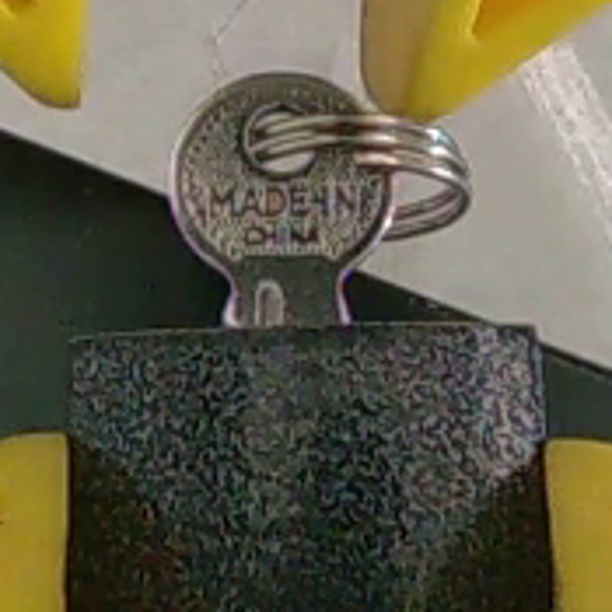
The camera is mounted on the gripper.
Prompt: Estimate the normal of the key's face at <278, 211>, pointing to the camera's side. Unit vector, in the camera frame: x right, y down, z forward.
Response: (0.04, -0.25, -0.97)

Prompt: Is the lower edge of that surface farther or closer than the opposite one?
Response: Closer

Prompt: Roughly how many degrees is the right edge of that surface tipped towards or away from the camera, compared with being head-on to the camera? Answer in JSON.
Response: {"direction": "away", "degrees": 1}

